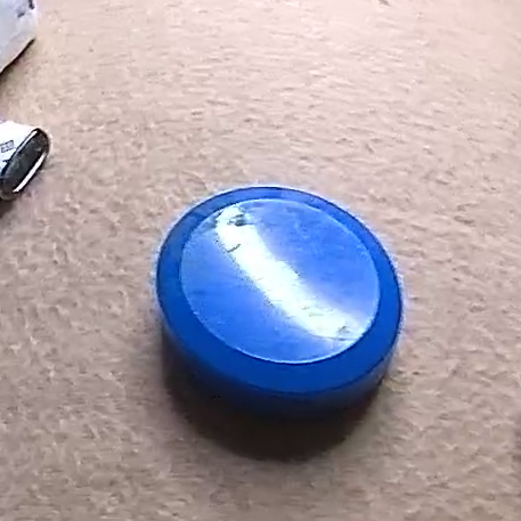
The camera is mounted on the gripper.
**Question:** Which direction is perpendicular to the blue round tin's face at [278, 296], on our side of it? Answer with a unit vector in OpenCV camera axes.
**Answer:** (0.00, -0.60, -0.80)

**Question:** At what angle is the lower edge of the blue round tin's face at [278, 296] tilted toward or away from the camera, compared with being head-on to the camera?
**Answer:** 34° toward

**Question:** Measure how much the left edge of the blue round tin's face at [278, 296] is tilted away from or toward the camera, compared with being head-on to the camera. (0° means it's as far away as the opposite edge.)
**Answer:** 2° toward

